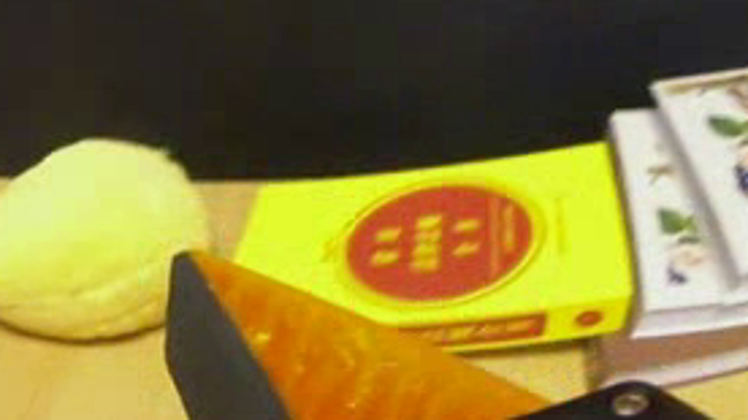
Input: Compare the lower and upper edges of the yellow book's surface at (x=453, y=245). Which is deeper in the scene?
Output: upper
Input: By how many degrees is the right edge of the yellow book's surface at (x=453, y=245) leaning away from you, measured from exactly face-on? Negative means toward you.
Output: -6
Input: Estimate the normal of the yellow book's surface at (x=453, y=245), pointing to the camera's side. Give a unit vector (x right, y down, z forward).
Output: (-0.13, -0.75, -0.64)
